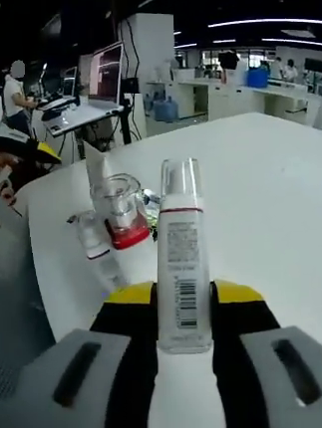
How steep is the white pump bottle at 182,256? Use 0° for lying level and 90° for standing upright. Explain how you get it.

Ends: upper 181,157; lower 184,354
Axis, lower to upper (right, down, forward): (0.04, -0.89, 0.45)
Up: (-0.12, -0.77, -0.62)
Result: 24°

